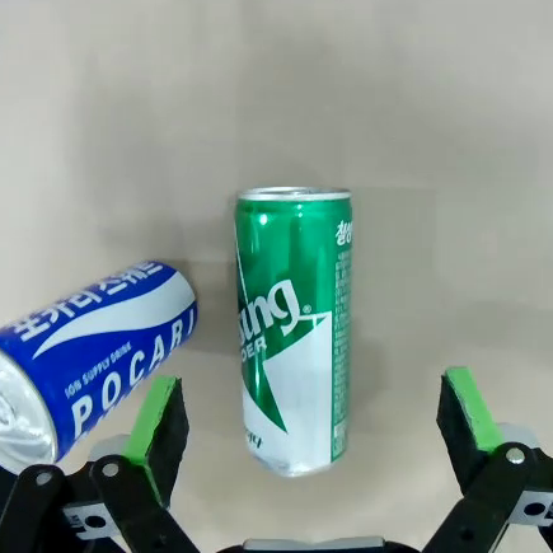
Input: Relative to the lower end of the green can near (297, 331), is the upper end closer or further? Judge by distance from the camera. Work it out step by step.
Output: Ends: upper (301, 187); lower (295, 476)
Axis, lower to upper (right, down, forward): x=0.01, y=-0.97, z=-0.26
Result: closer
